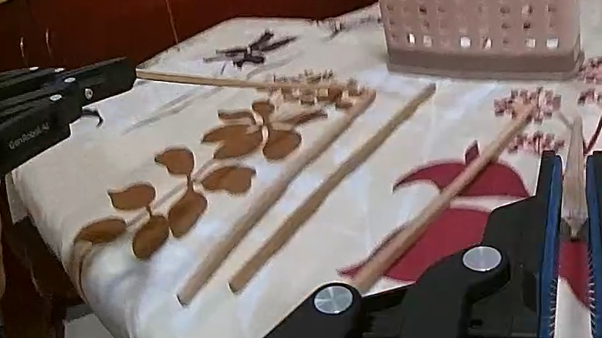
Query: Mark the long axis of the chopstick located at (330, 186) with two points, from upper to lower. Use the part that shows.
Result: (434, 84) and (231, 289)
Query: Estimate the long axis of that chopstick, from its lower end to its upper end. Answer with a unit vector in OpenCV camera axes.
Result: (0.65, -0.56, 0.52)
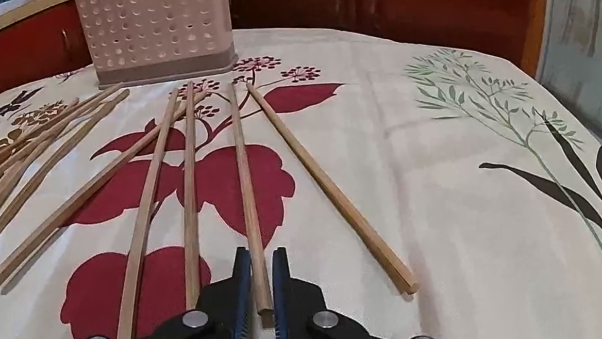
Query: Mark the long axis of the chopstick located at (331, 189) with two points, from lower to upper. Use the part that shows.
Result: (412, 294) and (245, 86)
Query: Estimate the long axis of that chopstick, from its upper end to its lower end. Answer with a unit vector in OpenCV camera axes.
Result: (0.42, 0.54, -0.73)
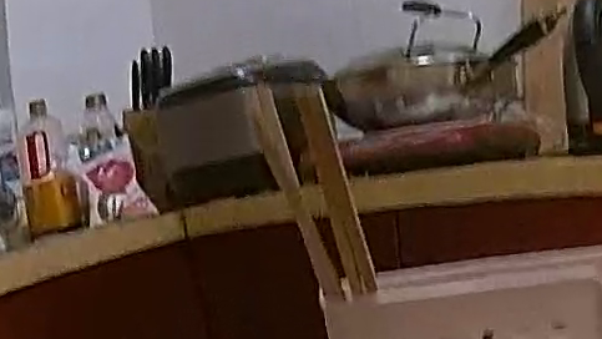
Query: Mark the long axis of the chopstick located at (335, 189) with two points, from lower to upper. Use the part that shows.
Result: (365, 295) and (306, 84)
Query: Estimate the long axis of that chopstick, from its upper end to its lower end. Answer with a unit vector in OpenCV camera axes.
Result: (0.28, 0.93, 0.22)
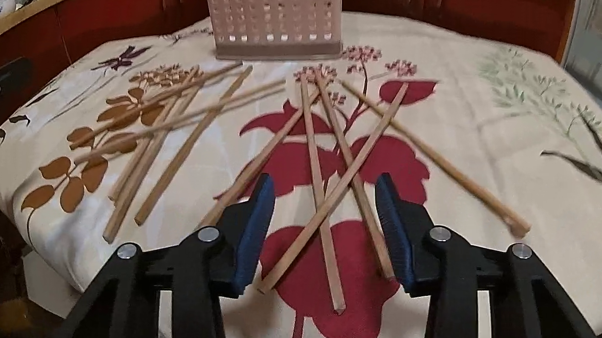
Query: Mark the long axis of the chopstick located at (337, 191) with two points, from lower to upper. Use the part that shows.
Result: (261, 292) and (407, 84)
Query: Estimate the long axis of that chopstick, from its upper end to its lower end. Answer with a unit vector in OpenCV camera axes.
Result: (-0.55, 0.62, -0.56)
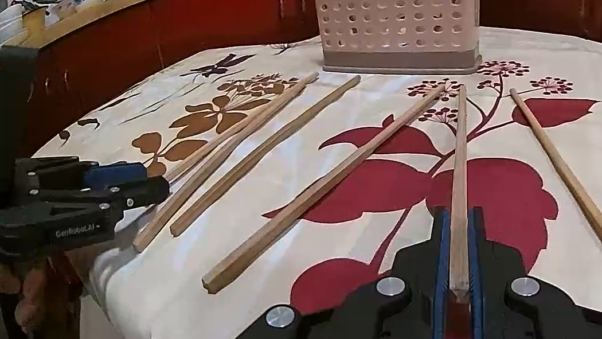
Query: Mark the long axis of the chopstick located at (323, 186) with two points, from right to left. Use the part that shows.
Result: (446, 86) and (206, 289)
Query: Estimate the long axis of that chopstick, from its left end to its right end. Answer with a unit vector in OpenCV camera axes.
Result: (0.70, -0.52, 0.49)
